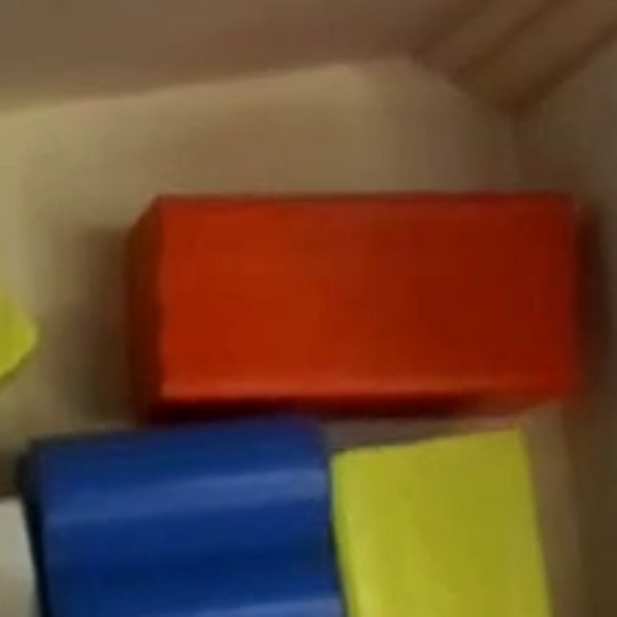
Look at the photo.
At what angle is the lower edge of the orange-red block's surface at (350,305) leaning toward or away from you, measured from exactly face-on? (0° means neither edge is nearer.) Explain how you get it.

Normal (right, down, forward): [0.23, -0.11, -0.97]
Result: 6 deg toward me

